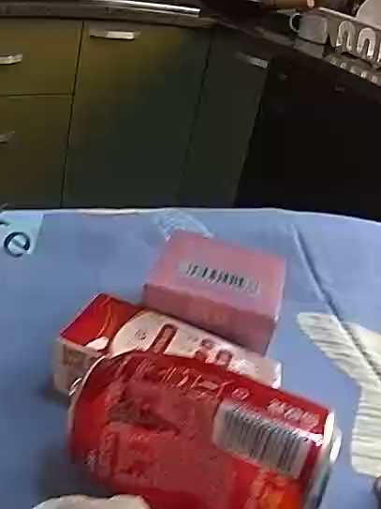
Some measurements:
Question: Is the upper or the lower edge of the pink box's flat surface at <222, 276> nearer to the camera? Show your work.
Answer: Normal (right, down, forward): (0.19, -0.86, -0.48)
Result: The lower edge

